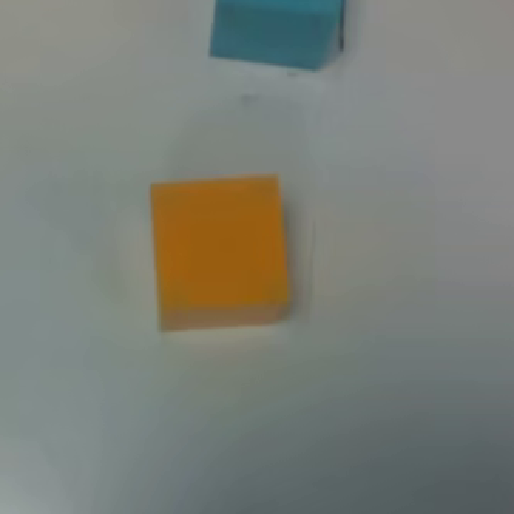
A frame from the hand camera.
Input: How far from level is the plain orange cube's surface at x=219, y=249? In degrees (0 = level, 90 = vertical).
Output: 3 degrees
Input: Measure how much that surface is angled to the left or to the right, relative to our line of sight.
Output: right by 7 degrees
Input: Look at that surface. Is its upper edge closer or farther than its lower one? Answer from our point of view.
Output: farther
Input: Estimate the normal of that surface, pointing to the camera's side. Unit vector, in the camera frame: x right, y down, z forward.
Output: x=0.15, y=-0.23, z=-0.96
